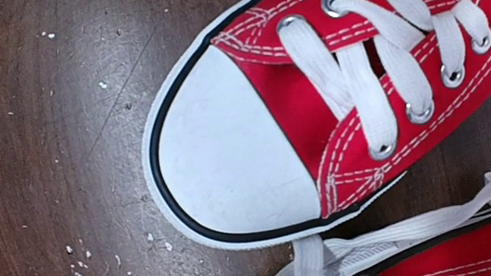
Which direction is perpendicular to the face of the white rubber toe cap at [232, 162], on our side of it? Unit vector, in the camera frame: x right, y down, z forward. [-0.09, -0.07, -0.99]
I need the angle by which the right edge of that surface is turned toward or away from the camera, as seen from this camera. Toward by 8 deg
